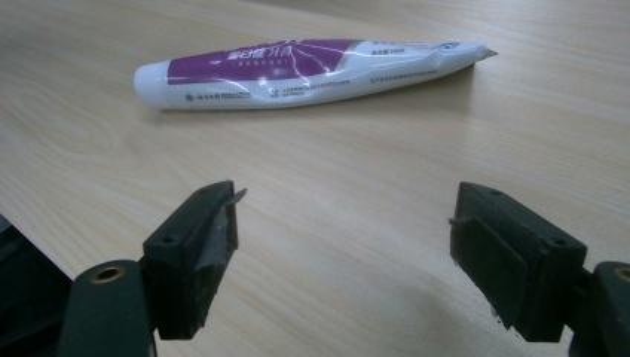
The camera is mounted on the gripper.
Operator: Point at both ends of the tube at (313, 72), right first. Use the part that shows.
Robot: (497, 54) and (135, 92)
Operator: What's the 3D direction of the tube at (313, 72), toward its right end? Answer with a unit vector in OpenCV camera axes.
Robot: [0.97, -0.03, -0.22]
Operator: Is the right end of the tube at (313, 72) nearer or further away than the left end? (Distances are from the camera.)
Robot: Nearer
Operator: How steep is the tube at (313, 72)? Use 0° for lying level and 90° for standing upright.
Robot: 3 deg
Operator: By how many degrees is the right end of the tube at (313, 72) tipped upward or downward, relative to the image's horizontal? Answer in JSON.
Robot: {"direction": "up", "degrees": 6}
